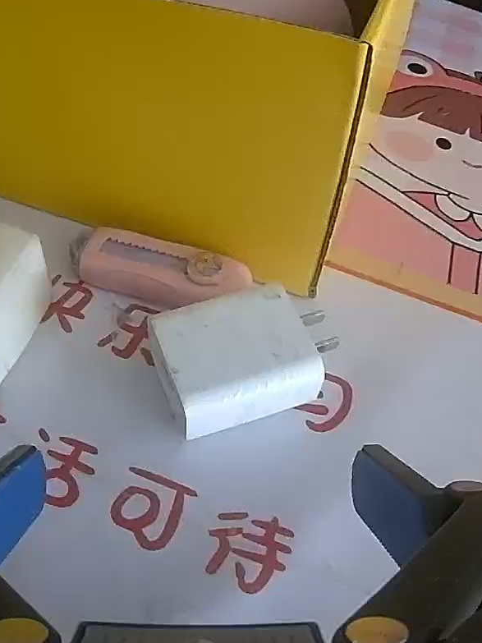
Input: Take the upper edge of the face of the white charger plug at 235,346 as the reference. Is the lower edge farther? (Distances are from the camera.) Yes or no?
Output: No.
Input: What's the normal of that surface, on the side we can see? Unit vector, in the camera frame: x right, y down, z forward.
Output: [0.08, -0.57, -0.82]
